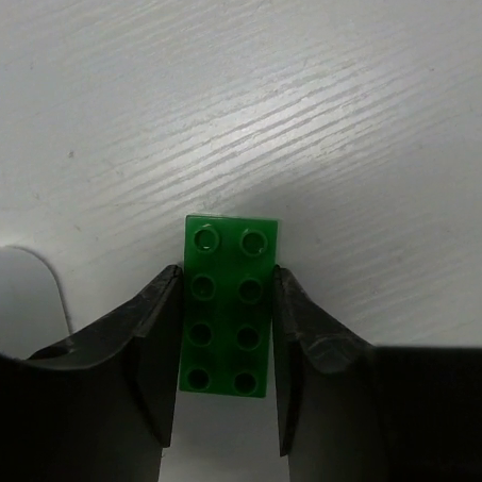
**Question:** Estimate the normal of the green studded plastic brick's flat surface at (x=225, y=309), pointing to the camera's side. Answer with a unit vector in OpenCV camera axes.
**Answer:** x=-0.04, y=0.12, z=-0.99

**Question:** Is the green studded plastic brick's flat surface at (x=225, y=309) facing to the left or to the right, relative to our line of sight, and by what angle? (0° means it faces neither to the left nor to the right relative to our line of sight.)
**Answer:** 4° left

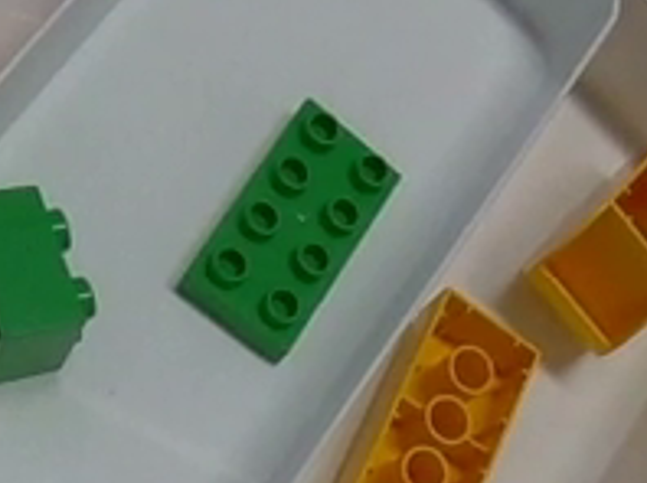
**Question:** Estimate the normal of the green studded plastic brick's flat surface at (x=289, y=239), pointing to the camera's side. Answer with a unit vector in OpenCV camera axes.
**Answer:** x=0.35, y=-0.40, z=-0.85

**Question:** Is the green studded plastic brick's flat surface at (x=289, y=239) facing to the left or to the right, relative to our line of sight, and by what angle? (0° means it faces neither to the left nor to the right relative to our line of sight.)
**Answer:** 21° right

